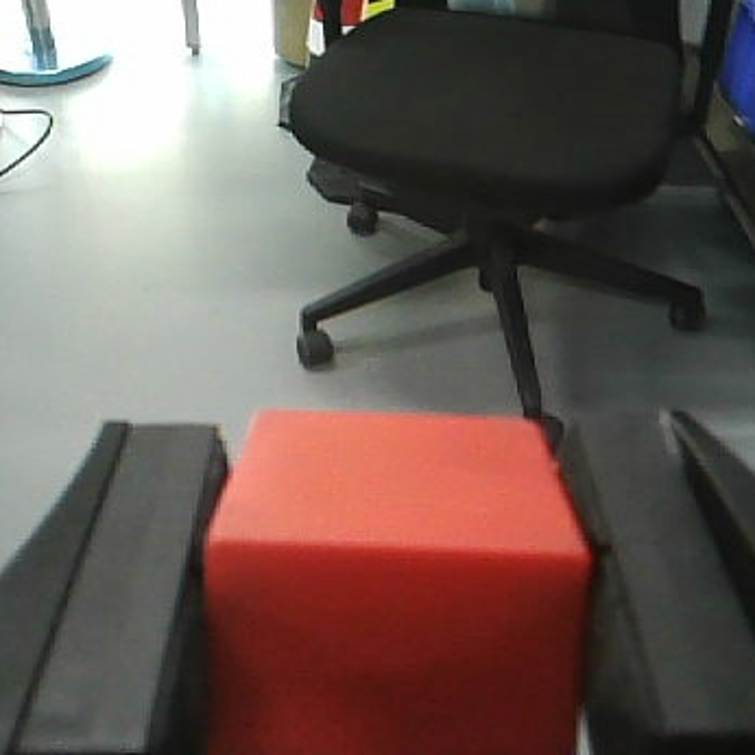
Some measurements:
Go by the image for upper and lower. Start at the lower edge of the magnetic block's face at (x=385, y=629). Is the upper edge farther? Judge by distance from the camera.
No
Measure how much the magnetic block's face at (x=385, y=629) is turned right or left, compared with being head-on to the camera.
1 degree left
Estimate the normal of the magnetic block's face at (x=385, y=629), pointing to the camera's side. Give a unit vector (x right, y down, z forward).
[-0.03, 0.44, -0.90]
